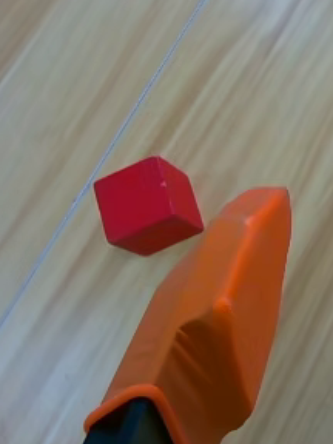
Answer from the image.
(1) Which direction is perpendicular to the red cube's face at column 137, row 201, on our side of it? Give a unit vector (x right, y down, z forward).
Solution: x=-0.47, y=-0.21, z=-0.86
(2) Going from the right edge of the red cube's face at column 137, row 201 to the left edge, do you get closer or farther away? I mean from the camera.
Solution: farther away
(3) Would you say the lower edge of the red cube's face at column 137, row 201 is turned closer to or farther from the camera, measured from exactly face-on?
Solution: closer to the camera
